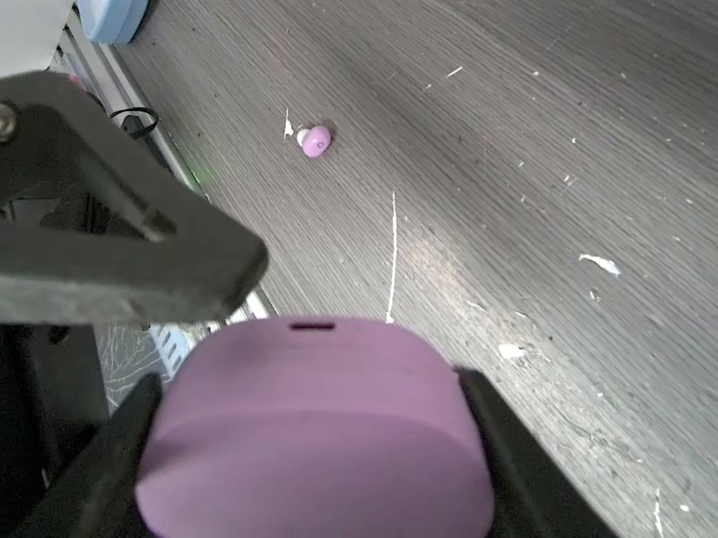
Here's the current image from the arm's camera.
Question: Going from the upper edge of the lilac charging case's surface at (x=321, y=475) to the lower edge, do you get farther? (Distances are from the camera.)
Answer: yes

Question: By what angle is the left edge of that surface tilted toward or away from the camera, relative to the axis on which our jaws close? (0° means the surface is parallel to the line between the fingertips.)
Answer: 0 degrees

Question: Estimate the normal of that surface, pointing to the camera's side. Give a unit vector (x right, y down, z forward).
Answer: x=0.09, y=0.49, z=-0.86

